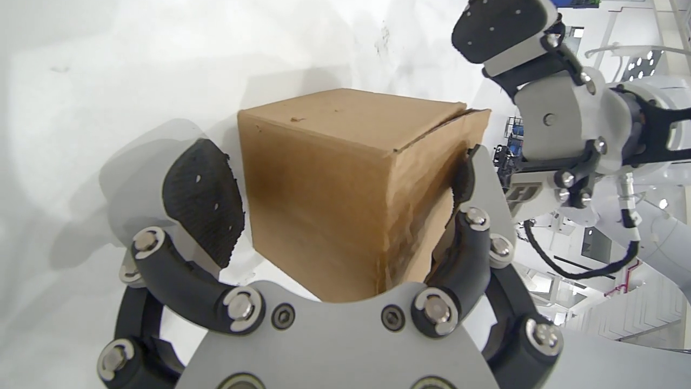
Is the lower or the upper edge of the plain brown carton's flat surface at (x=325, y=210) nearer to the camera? upper
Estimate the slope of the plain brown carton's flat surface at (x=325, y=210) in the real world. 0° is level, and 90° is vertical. 86°
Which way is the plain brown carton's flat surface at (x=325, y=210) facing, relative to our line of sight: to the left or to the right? left
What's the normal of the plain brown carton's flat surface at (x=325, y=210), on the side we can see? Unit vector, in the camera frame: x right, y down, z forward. [-0.55, 0.43, -0.72]
